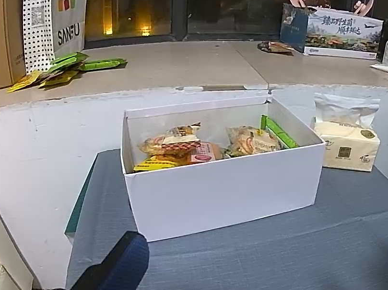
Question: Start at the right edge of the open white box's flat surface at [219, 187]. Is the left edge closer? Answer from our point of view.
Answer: yes

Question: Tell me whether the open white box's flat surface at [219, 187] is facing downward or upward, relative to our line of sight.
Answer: downward

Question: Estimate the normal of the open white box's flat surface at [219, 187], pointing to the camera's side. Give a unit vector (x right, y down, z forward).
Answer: x=0.21, y=0.49, z=-0.84

